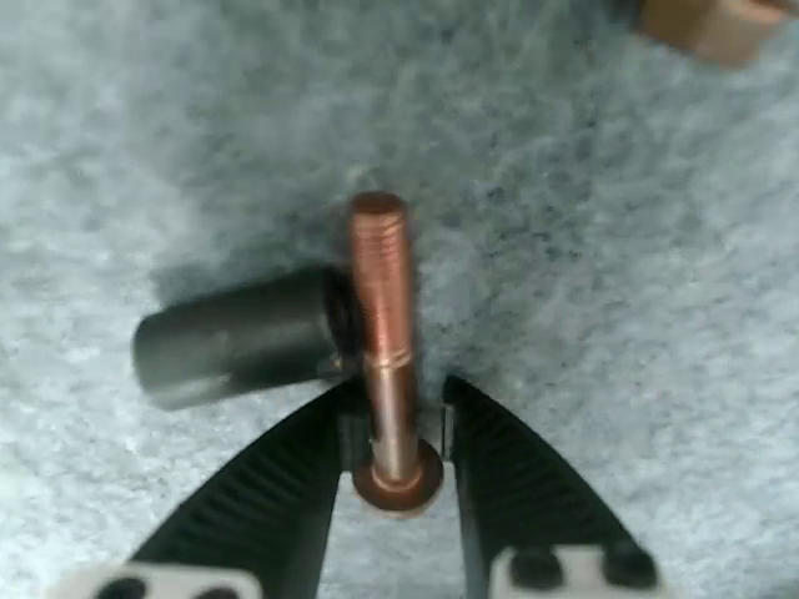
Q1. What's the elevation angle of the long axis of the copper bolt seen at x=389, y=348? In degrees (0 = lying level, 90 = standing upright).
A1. 8°

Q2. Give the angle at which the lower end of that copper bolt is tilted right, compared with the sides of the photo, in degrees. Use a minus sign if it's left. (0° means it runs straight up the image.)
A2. 6

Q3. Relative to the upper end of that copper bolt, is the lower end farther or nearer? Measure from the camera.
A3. Farther

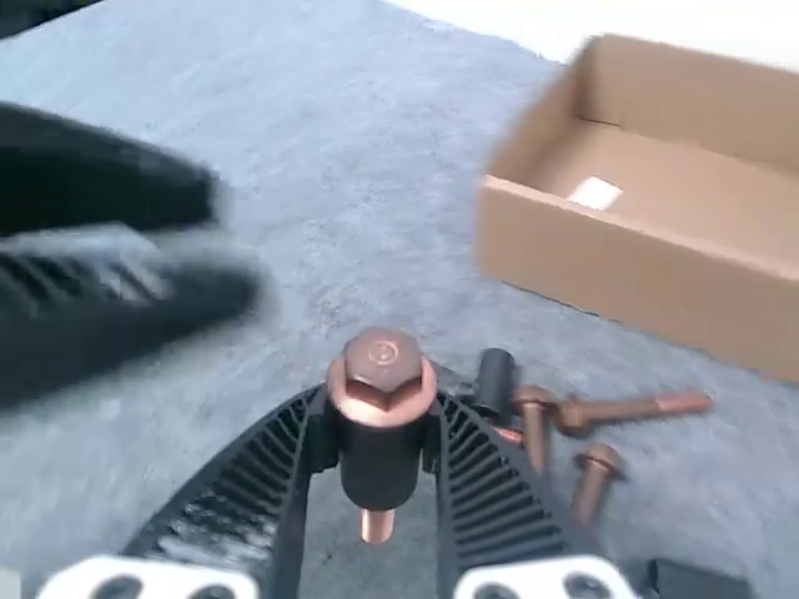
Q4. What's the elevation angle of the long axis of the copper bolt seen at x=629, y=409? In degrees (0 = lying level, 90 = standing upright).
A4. 6°

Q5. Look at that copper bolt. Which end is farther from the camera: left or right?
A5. The right end

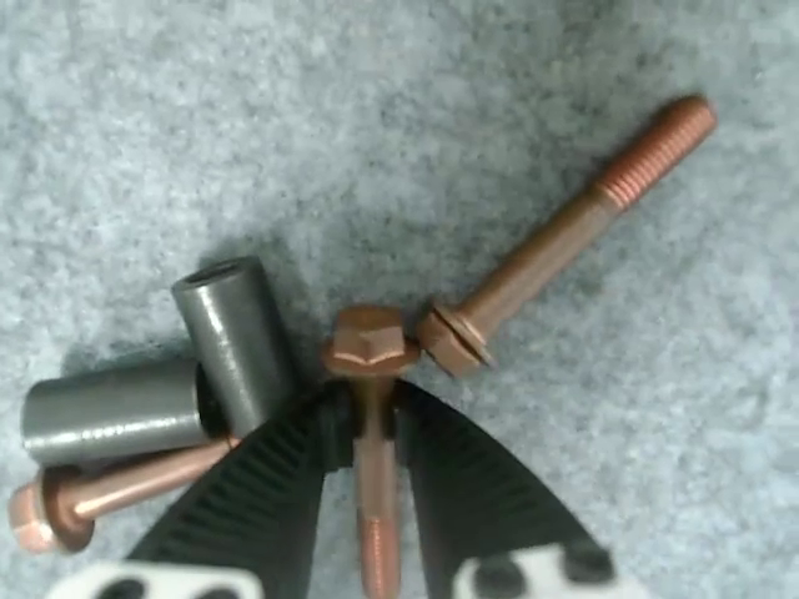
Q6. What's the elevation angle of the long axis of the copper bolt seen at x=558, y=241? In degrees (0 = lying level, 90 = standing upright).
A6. 6°

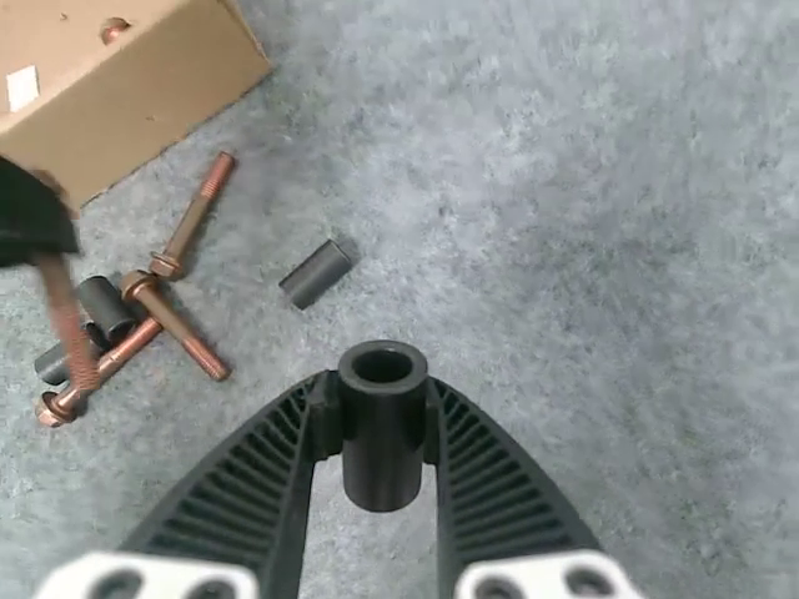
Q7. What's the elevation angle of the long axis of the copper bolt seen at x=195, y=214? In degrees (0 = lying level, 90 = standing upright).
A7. 6°

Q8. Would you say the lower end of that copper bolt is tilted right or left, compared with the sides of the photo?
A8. Left

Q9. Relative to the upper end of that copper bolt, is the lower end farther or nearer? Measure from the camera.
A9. Nearer

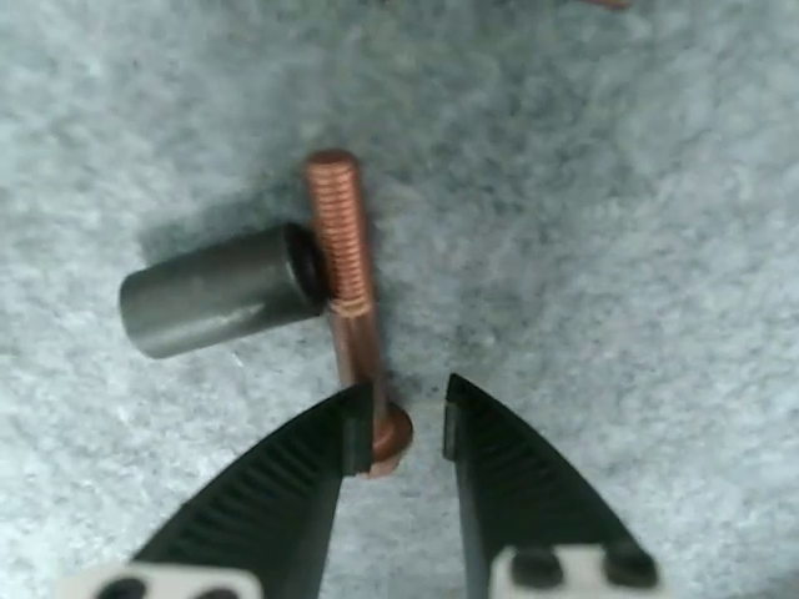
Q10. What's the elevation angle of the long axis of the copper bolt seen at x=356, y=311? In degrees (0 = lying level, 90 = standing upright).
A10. 1°

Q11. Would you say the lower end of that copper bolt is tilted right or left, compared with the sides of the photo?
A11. Right

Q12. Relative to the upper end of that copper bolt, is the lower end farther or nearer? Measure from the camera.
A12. Farther

